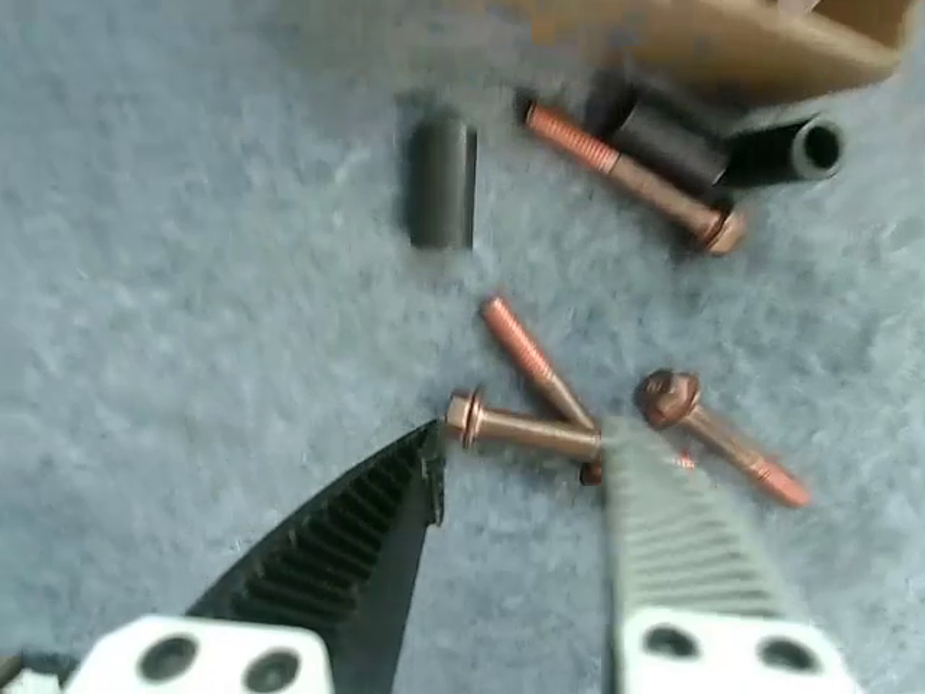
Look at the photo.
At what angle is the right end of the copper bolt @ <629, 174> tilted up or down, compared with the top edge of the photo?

down by 32 degrees

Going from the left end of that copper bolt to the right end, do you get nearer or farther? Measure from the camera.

farther

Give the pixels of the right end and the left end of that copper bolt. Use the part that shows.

<737, 243> and <523, 107>

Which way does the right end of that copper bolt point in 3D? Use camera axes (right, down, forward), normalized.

[0.86, 0.50, 0.10]

